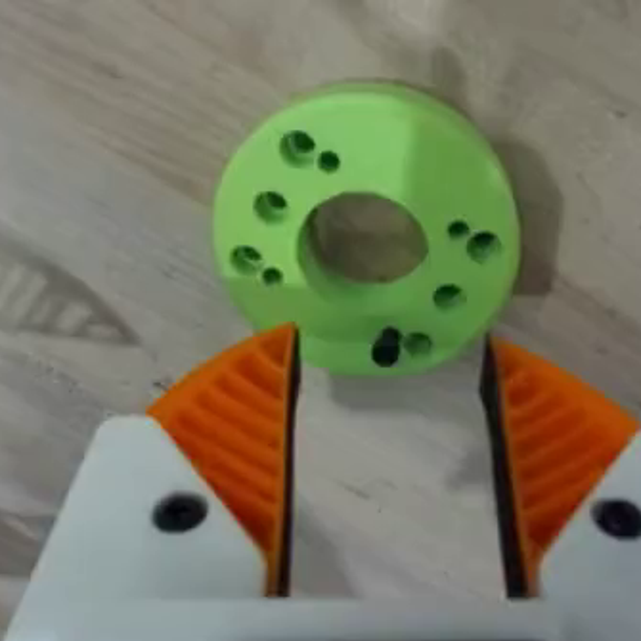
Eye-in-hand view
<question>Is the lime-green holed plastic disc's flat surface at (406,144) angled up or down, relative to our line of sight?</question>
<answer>down</answer>
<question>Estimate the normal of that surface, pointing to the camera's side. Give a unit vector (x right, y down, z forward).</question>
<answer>[-0.12, 0.49, -0.87]</answer>
